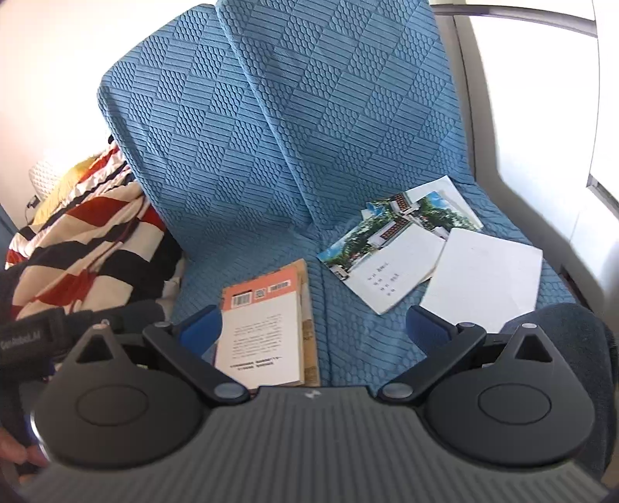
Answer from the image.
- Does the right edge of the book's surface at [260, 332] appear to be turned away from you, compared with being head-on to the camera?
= no
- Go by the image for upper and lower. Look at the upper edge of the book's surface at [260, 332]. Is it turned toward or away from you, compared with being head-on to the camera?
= away
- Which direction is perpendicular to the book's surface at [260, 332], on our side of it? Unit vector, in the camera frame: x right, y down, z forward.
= x=-0.39, y=-0.66, z=-0.65
